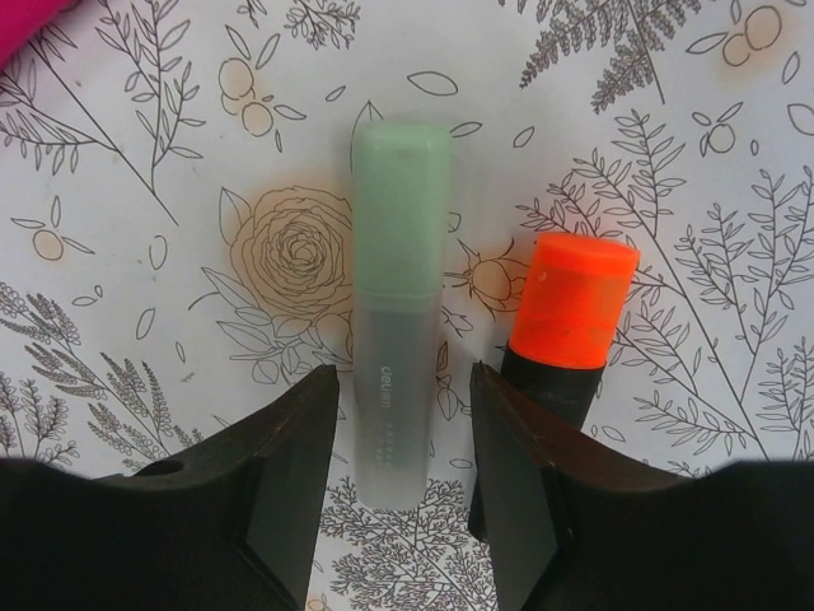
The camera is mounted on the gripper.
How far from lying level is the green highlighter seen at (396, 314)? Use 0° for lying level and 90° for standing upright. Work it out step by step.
Ends: lower (394, 509); upper (398, 121)
Axis, upper to lower (right, down, forward): (-0.02, 0.90, 0.44)
Up: (-0.07, 0.39, -0.92)
Result: 4 deg.
